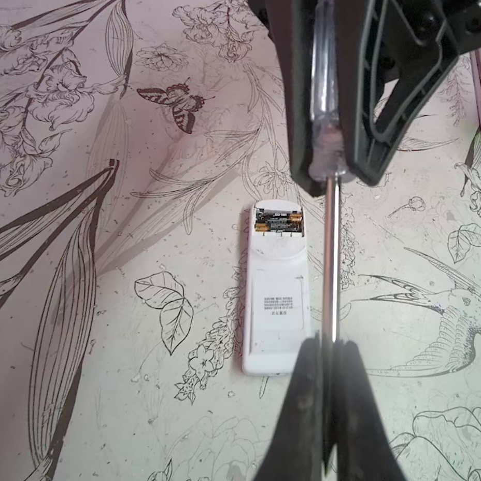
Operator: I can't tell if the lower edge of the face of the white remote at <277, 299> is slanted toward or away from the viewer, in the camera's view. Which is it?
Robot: Toward
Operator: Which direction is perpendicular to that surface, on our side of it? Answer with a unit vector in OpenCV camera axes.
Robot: [0.03, -0.47, -0.88]
